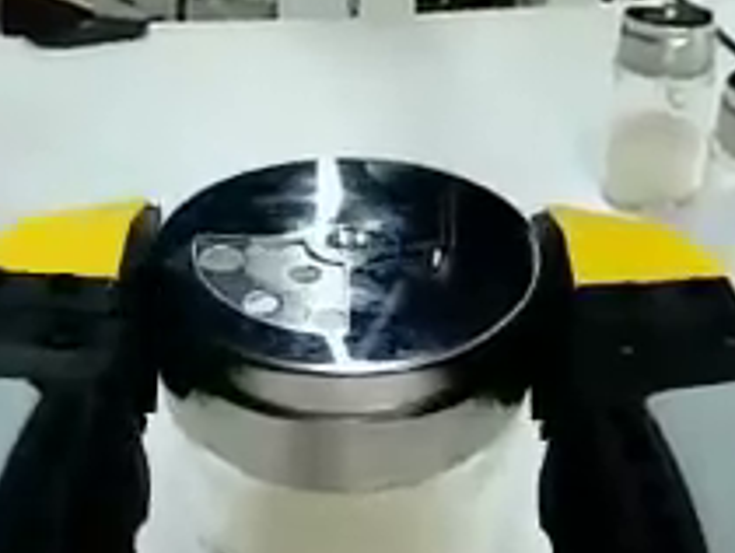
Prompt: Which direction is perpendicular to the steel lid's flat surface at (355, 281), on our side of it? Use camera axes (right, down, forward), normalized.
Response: [-0.02, -0.77, -0.64]

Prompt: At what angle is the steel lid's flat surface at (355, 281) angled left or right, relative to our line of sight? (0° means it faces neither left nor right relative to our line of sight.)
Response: Left by 2°.

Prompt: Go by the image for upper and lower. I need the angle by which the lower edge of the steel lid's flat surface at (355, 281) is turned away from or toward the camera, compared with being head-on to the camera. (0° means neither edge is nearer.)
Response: Toward by 50°.

